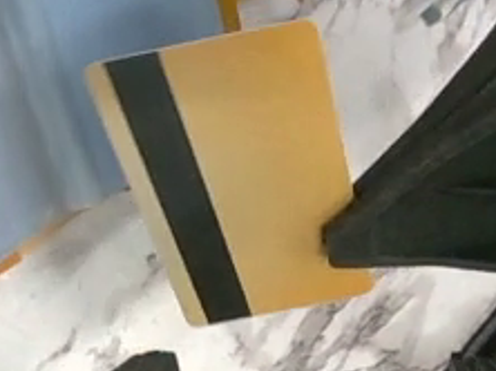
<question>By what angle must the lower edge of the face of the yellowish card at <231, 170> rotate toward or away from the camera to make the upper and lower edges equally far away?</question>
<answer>turn it toward the camera by 31 degrees</answer>
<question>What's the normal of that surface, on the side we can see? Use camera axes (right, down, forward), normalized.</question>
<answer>(0.04, 0.53, -0.85)</answer>
